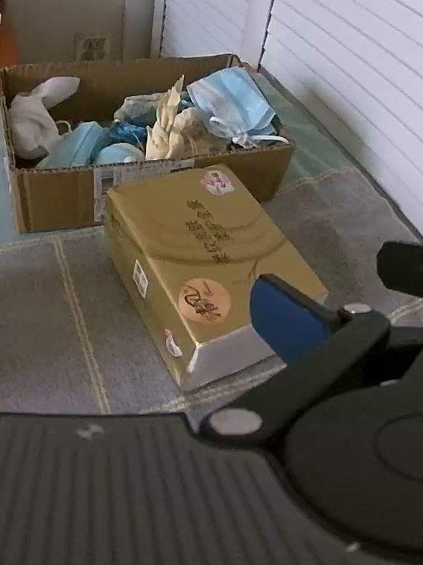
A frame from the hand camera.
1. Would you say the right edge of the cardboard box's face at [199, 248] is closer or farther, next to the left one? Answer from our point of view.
farther
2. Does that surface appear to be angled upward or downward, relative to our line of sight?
upward
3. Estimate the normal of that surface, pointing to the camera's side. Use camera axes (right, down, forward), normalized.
(0.19, -0.60, -0.78)
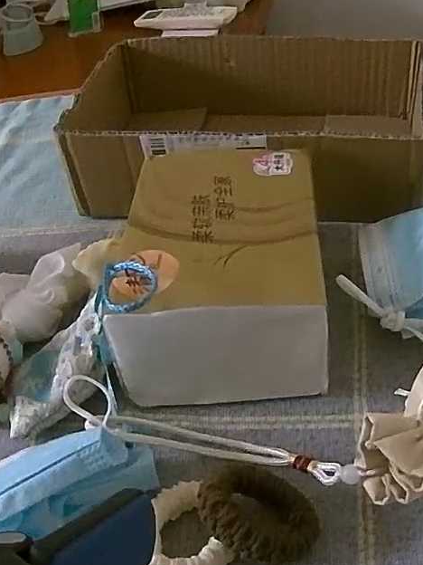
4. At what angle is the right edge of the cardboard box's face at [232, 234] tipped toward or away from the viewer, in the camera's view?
7° toward the viewer
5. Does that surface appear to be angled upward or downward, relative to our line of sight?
upward
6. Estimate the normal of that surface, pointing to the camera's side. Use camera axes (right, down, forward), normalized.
(-0.11, -0.75, -0.65)
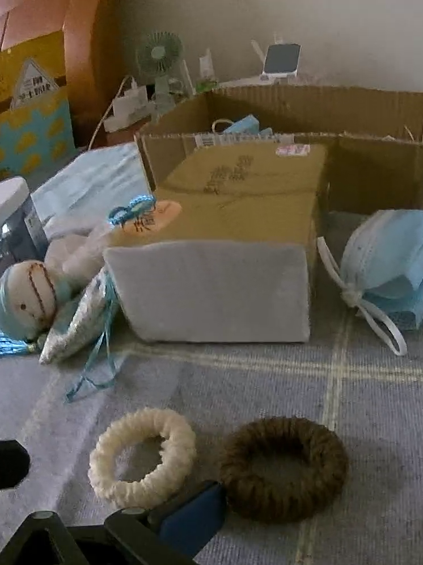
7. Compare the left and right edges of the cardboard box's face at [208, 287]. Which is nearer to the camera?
the right edge
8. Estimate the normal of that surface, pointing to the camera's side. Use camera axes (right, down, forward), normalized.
(-0.26, 0.56, -0.78)
